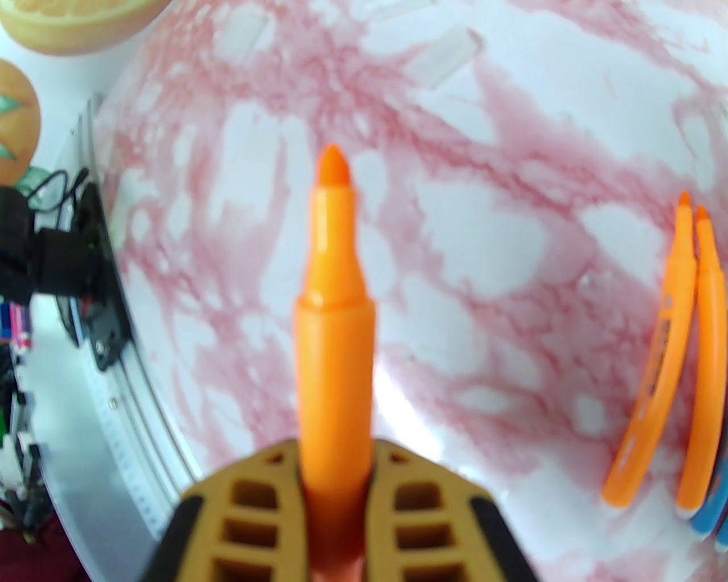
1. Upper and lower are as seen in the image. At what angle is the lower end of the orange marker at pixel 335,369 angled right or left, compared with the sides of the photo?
0 deg
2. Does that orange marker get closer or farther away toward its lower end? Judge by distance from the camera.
Farther away
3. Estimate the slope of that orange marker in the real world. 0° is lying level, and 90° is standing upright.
12 deg
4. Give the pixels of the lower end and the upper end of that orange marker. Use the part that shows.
337,581 and 334,145
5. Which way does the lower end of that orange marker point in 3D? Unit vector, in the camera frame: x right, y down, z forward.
x=-0.01, y=0.99, z=0.16
